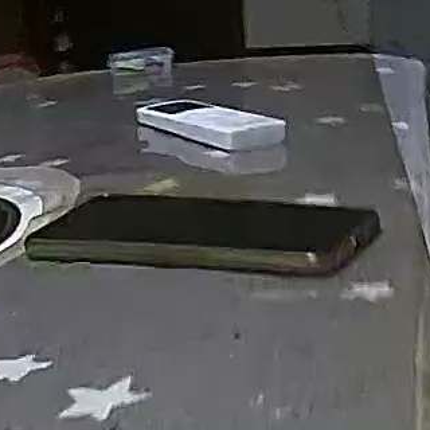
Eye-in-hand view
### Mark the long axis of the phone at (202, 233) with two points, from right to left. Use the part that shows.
(378, 247) and (27, 226)

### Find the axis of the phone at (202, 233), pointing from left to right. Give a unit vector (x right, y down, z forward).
x=0.89, y=0.07, z=-0.44

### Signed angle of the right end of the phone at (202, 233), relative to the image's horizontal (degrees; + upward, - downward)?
-3

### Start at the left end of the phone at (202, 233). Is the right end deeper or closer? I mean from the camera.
Closer

